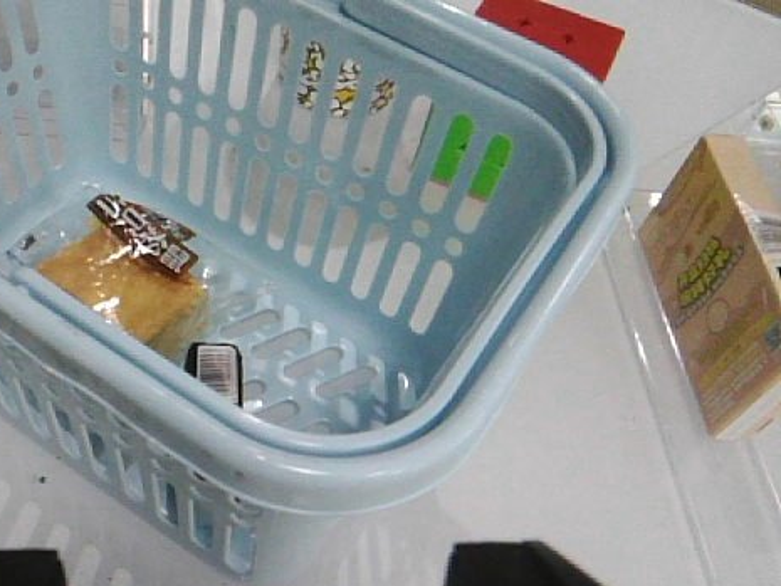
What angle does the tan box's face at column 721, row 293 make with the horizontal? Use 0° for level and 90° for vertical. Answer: 90°
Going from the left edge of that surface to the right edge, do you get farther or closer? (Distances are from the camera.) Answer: Closer
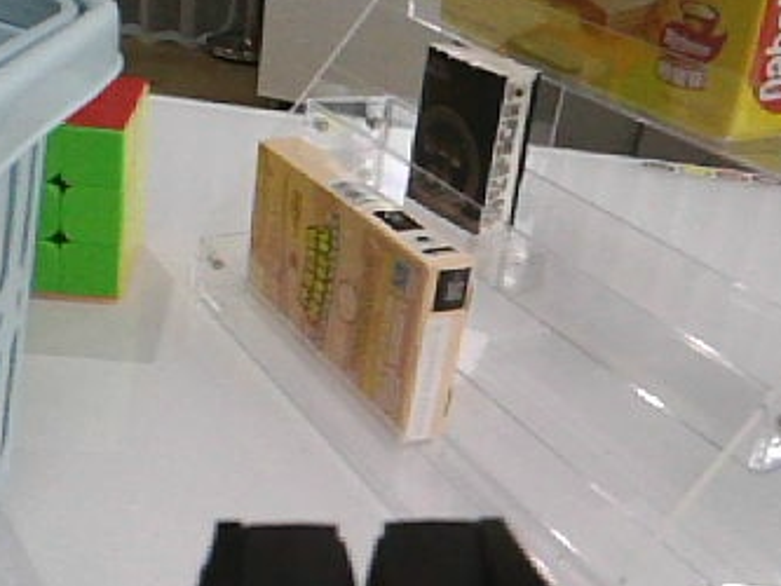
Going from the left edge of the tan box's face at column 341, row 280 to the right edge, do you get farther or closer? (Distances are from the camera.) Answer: Closer
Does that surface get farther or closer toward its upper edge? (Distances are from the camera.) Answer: Closer
